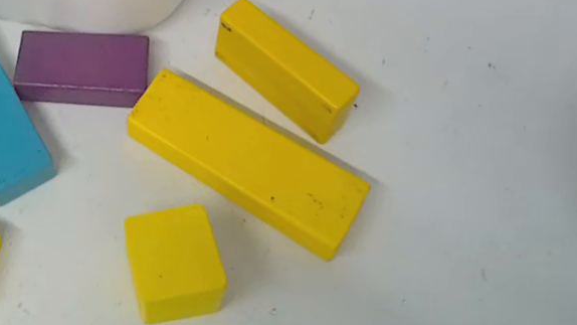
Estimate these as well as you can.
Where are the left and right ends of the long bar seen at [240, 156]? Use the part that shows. [140, 95] and [353, 226]
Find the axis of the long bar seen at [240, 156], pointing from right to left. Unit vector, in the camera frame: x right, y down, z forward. x=-0.86, y=-0.51, z=0.02
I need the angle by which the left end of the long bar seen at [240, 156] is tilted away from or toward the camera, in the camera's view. away from the camera by 4°
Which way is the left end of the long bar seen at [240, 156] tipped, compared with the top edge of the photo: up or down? up
